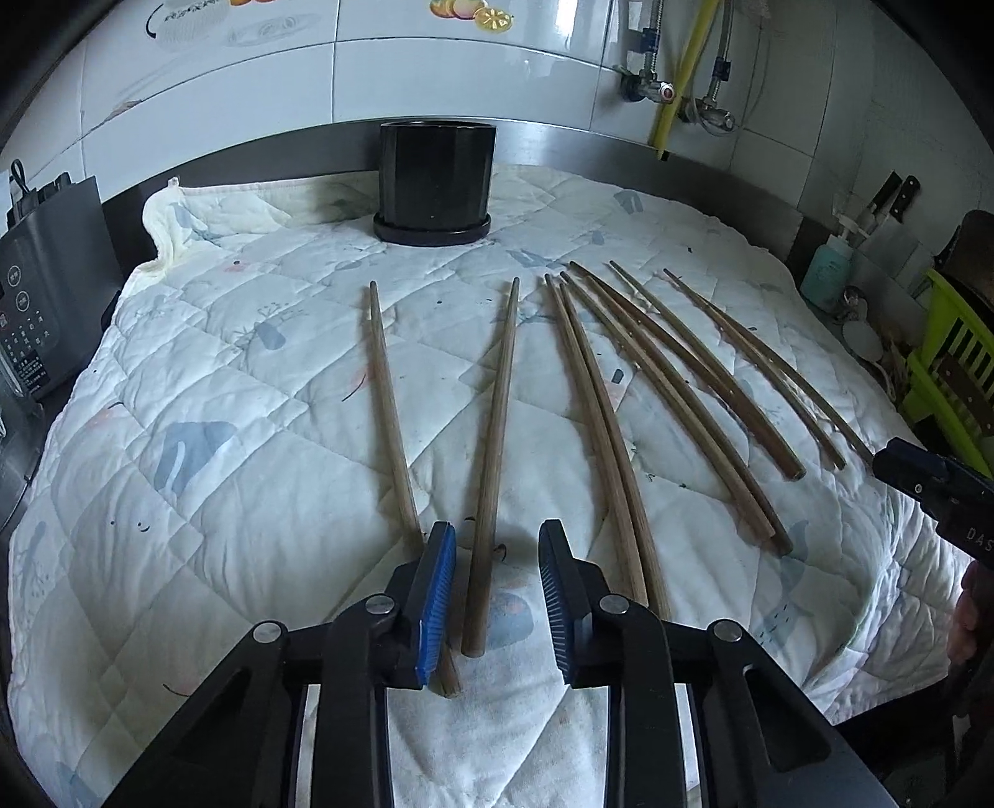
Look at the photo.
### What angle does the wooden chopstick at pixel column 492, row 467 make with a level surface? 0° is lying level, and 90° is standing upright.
0 deg

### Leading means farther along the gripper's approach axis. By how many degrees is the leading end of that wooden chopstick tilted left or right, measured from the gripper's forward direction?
6 deg right

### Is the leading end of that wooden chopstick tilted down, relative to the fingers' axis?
no

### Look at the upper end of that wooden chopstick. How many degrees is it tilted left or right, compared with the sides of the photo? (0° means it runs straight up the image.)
7 deg right

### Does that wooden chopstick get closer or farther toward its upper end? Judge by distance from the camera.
farther

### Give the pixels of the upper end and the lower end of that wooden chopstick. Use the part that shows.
column 515, row 277 and column 469, row 656

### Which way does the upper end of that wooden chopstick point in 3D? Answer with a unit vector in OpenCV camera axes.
(0.09, -0.70, 0.71)

